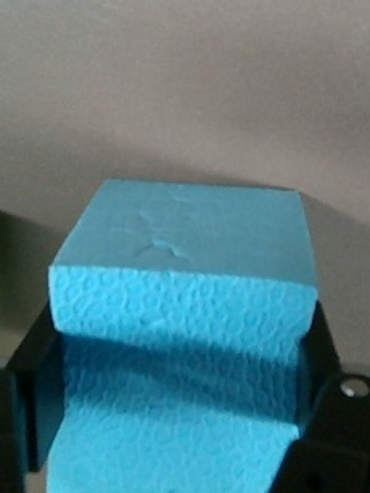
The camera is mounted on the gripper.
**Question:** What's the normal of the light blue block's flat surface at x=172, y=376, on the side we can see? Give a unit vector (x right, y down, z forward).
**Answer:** x=-0.08, y=0.36, z=-0.93

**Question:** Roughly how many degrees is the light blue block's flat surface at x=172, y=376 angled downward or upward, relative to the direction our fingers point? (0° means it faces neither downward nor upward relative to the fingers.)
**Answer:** 4° down

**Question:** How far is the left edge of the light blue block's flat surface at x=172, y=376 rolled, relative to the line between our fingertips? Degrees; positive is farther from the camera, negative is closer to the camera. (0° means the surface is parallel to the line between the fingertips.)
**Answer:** 1

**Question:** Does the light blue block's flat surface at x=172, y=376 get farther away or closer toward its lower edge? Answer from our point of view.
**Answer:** farther away

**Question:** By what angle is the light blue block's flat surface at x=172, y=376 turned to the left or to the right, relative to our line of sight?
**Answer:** 6° left

